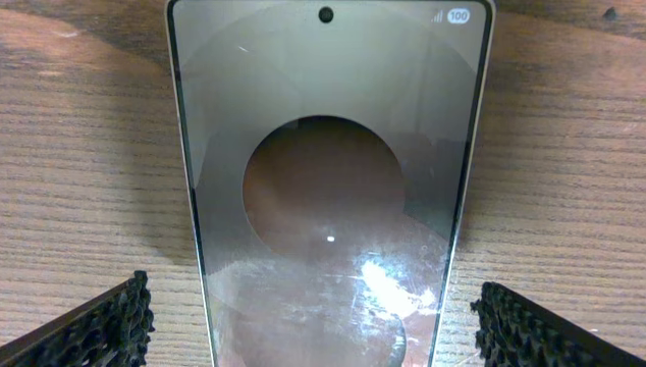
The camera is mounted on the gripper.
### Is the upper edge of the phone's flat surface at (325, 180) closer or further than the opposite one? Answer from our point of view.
closer

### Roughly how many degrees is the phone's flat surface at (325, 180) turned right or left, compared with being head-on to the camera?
left by 1°

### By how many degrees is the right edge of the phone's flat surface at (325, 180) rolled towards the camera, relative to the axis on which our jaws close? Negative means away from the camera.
1

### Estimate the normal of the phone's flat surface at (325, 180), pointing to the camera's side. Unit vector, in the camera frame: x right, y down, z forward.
x=-0.03, y=0.33, z=-0.94

